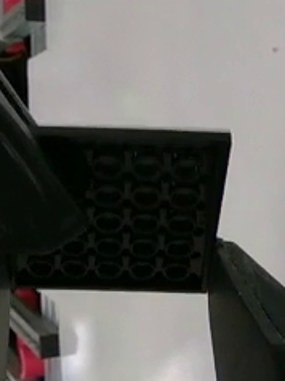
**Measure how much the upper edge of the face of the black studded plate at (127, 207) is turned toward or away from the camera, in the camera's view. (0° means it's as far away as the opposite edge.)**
40 degrees toward

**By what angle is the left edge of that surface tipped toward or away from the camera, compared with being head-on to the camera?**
2 degrees away

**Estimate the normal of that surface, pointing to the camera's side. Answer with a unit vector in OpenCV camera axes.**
x=0.00, y=0.62, z=-0.79

